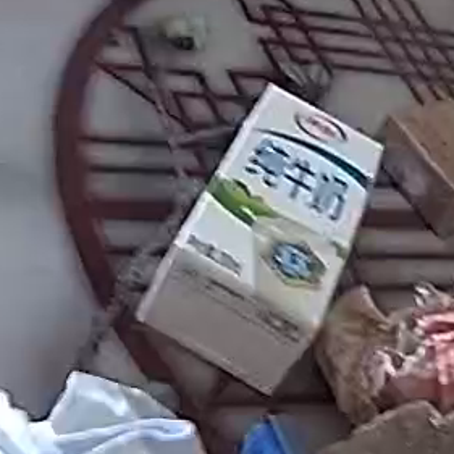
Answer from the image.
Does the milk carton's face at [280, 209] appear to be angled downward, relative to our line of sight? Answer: no
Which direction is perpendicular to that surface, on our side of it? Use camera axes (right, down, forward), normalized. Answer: x=0.38, y=-0.67, z=-0.64
